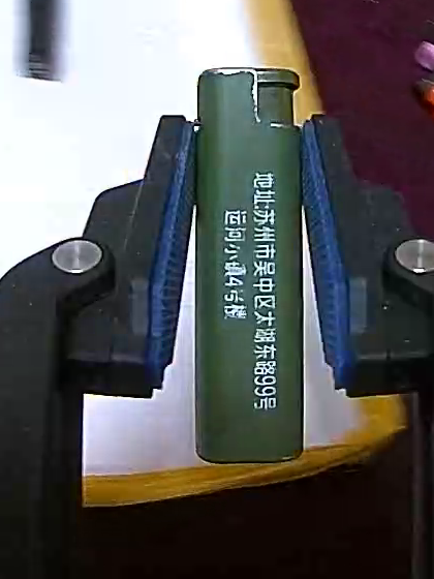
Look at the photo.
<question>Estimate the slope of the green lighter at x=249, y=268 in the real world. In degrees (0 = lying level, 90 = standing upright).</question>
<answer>25 deg</answer>
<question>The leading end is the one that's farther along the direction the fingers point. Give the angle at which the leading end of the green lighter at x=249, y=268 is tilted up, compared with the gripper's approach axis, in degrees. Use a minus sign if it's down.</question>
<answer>50</answer>
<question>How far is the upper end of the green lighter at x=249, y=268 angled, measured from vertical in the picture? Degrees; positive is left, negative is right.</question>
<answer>1</answer>
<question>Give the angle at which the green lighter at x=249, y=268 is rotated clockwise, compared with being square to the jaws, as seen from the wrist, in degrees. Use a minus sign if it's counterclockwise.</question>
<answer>-1</answer>
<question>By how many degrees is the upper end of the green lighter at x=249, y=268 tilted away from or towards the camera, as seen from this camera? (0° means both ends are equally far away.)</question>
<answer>2 deg towards</answer>
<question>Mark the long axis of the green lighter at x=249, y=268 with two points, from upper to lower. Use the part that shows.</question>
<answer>x=247, y=67 and x=251, y=465</answer>
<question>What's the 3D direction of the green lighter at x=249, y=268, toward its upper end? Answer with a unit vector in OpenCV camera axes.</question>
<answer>(0.00, -1.00, -0.06)</answer>
